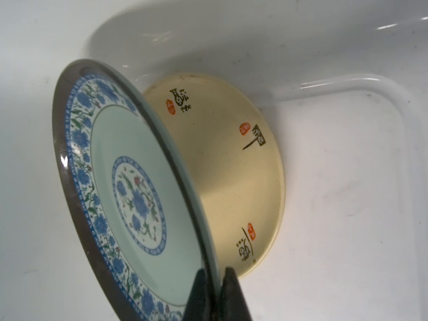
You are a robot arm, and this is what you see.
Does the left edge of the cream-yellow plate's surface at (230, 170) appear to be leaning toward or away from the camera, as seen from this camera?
away from the camera
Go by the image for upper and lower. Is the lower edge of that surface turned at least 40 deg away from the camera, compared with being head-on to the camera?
nope
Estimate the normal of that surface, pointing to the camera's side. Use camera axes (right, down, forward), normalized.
[-0.42, 0.22, -0.88]
